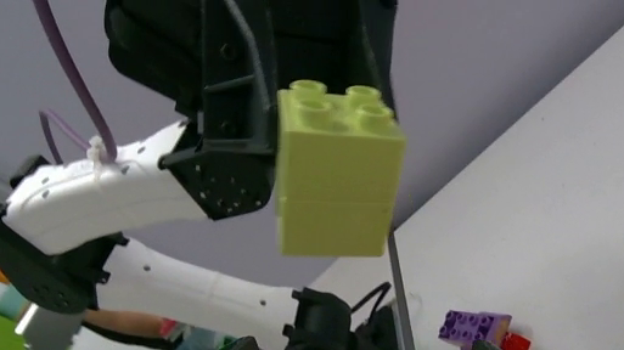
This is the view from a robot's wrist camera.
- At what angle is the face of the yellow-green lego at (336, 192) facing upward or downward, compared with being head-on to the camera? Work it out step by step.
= Normal (right, down, forward): [0.05, 0.41, -0.91]
Result: downward by 26°
